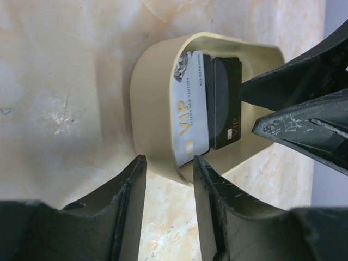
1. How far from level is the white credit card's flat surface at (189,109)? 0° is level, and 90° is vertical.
1°.
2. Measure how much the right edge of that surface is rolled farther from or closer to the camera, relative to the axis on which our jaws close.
Farther from the camera by 48°.
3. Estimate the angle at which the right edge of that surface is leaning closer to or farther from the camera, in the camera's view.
Farther from the camera by 53°.
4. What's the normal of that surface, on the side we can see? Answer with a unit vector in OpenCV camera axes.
[0.75, 0.11, -0.65]
